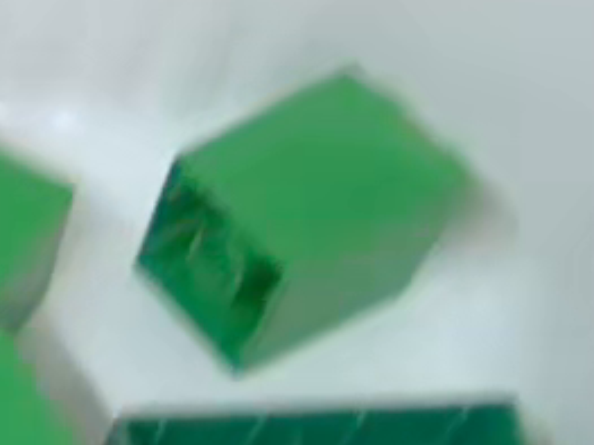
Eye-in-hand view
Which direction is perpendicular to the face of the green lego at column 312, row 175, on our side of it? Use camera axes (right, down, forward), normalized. x=0.25, y=-0.61, z=-0.75
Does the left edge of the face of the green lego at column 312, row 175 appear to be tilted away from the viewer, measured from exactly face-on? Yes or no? No.
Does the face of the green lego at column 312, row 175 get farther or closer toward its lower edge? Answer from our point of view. Closer.
